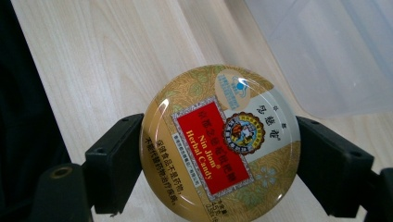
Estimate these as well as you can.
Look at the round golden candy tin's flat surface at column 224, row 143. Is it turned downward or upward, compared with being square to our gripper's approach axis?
up
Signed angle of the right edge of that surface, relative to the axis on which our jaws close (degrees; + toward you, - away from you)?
2
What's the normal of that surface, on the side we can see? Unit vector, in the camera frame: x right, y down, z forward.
(-0.02, -0.05, -1.00)
